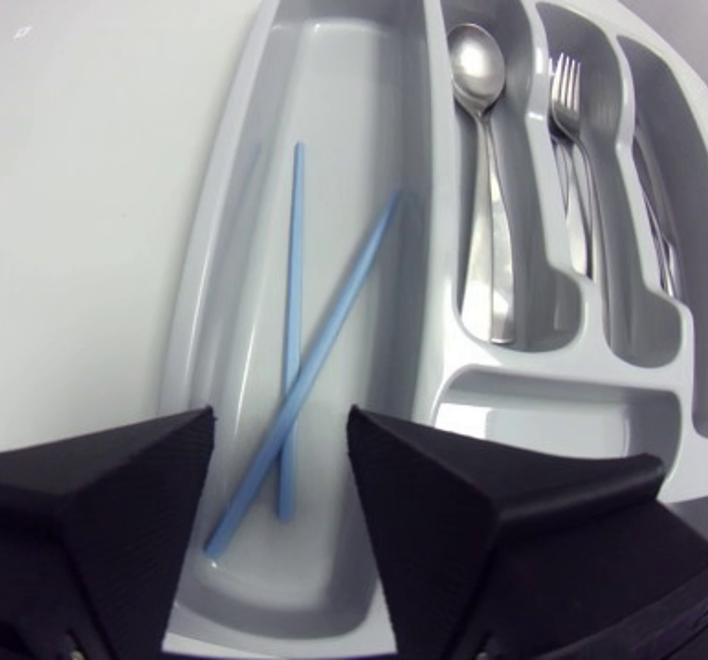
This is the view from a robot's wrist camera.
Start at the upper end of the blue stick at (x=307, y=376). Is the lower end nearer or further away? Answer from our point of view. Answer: nearer
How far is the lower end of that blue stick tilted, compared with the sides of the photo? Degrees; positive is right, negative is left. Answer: -27
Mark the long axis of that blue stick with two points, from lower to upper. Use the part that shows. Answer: (x=210, y=556) and (x=396, y=191)
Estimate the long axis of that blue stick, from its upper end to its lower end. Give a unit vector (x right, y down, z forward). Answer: [-0.42, 0.87, -0.26]
